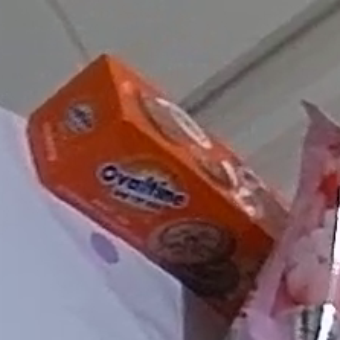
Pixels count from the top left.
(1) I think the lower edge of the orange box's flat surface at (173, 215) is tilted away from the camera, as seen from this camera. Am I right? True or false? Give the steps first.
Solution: Normal (right, down, forward): [0.14, 0.67, -0.73]
Result: True.
